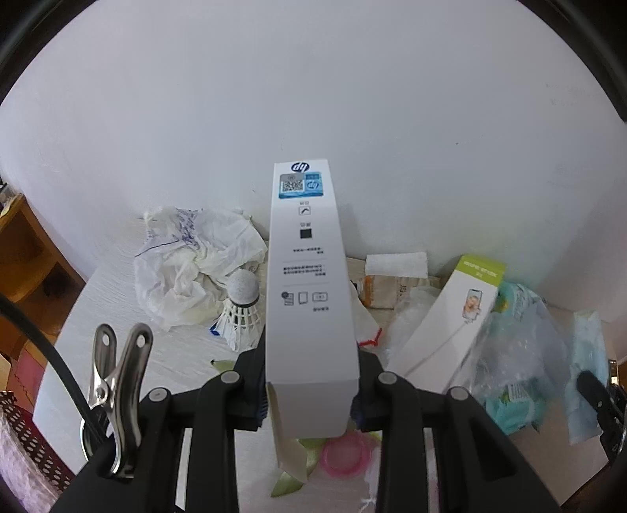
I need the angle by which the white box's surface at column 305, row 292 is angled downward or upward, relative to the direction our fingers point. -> 45° up
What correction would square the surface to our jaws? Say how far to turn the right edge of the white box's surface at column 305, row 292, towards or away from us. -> turn it 5° away from us
